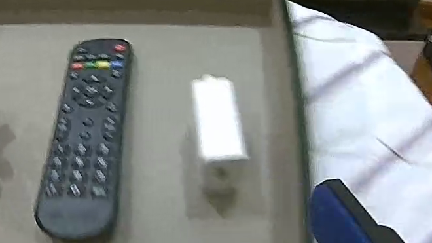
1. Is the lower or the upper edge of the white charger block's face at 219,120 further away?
the upper edge
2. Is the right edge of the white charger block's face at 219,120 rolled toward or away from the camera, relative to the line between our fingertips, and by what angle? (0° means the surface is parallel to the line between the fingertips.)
9 deg toward the camera
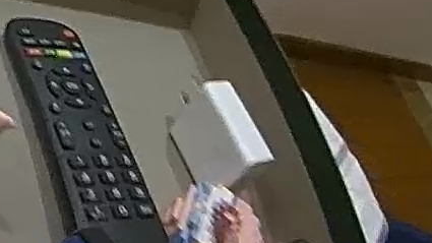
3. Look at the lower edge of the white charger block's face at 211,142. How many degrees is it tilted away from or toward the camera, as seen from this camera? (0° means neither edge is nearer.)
3 deg away from the camera
